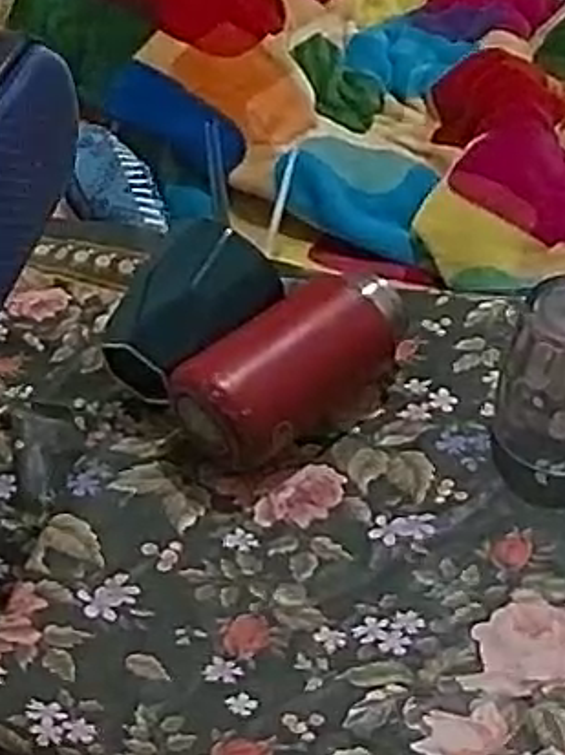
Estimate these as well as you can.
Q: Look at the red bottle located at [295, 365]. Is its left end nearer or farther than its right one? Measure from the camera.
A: Nearer
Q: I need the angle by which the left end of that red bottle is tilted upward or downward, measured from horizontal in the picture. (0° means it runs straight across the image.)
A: 37° downward
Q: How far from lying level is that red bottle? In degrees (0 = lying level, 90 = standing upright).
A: 0°
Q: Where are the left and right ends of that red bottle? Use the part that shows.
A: [193, 440] and [396, 288]
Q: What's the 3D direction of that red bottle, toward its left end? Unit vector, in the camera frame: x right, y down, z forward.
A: [-0.68, 0.55, -0.49]
